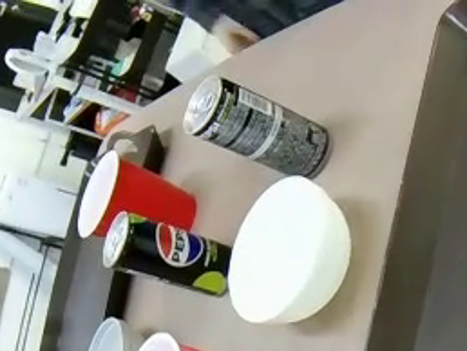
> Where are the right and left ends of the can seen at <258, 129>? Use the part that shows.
<326, 160> and <190, 99>
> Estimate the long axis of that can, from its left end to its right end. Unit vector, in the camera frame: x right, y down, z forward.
x=0.83, y=0.34, z=0.44
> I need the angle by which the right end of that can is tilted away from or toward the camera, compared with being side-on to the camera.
27° away from the camera.
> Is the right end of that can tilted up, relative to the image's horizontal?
No.
